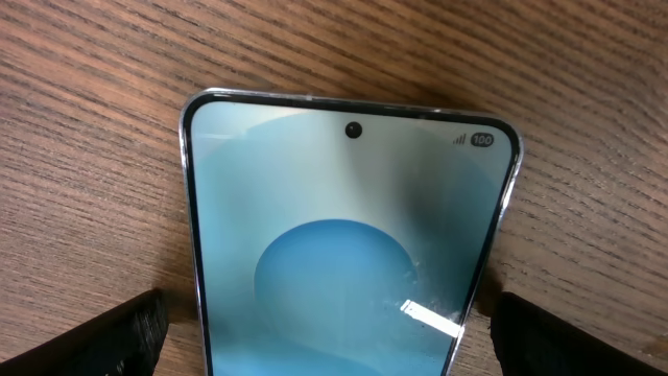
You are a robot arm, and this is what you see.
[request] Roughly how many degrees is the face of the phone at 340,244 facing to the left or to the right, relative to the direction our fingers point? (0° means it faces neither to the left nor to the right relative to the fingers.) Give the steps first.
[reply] Normal (right, down, forward): x=0.01, y=0.41, z=-0.91
Fingers: x=0.00, y=-0.44, z=0.90
Result: 1 degree to the right
